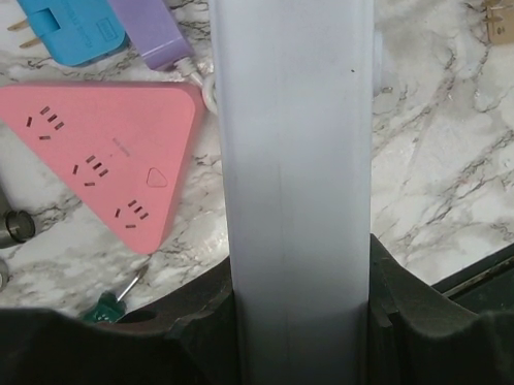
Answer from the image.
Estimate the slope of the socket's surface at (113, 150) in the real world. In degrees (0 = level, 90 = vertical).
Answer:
11 deg
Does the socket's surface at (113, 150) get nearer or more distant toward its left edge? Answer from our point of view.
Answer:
more distant
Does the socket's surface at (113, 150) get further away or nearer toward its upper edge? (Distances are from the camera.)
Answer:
nearer
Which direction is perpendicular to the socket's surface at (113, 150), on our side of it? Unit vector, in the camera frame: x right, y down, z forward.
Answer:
x=-0.10, y=0.35, z=-0.93
